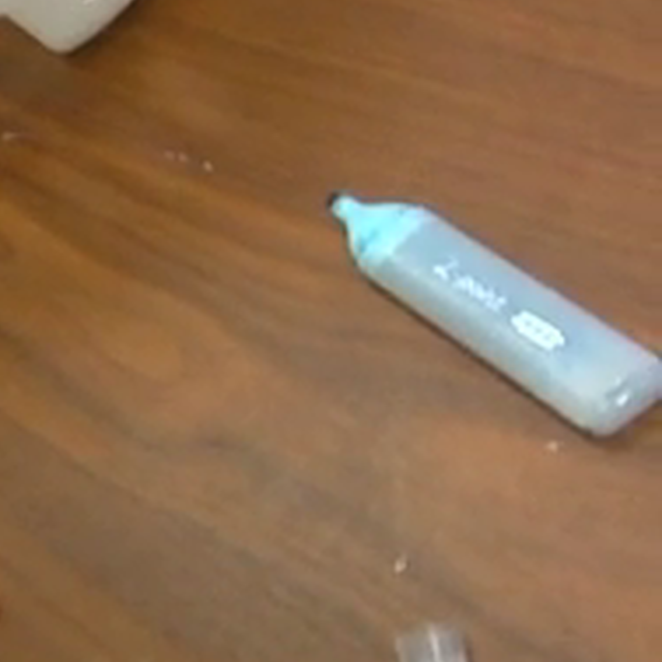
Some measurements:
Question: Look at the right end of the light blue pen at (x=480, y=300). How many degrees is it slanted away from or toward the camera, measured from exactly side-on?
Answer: 27 degrees toward

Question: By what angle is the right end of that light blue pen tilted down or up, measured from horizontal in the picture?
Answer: 33 degrees down

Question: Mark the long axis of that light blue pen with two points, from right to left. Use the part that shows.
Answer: (x=648, y=408) and (x=329, y=203)

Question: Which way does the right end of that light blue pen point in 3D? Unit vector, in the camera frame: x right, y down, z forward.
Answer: [0.67, 0.56, -0.49]

